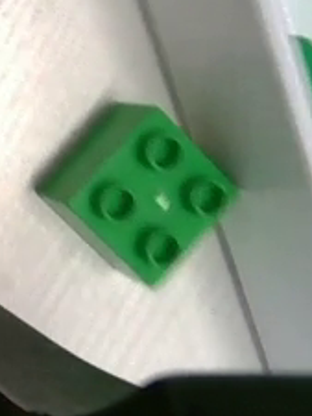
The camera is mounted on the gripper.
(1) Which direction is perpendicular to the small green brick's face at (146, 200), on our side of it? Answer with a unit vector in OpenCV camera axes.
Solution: (0.45, 0.16, -0.88)
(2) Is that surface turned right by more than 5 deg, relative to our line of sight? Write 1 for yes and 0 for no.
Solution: 1
